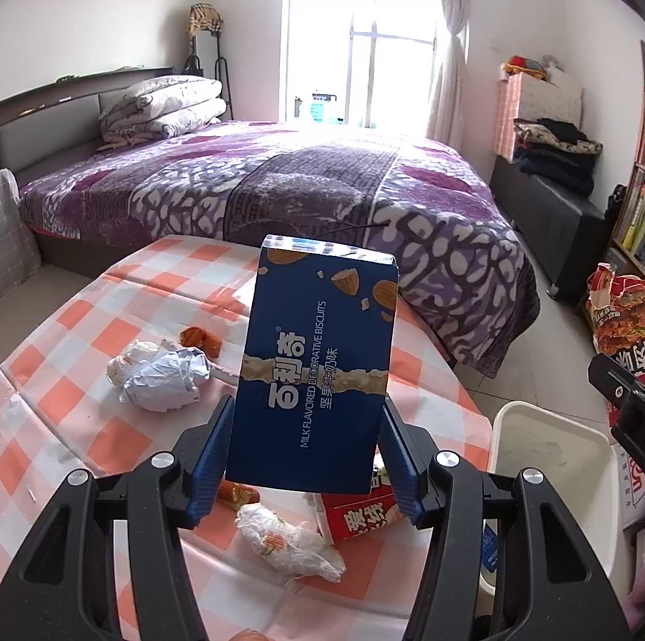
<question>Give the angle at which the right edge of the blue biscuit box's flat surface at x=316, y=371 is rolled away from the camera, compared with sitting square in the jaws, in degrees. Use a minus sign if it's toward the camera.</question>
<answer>2</answer>
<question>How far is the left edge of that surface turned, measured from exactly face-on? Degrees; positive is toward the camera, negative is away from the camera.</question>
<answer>5</answer>
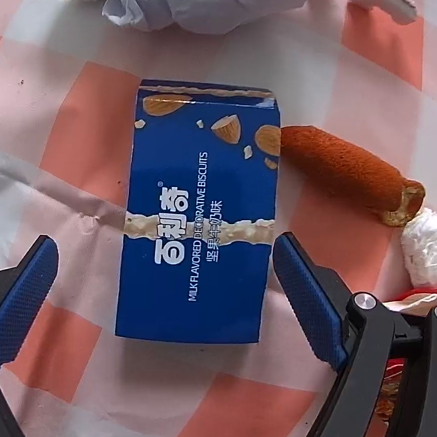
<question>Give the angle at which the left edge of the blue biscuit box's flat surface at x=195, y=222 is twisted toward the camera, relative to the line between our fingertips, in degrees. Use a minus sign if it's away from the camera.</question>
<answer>-4</answer>
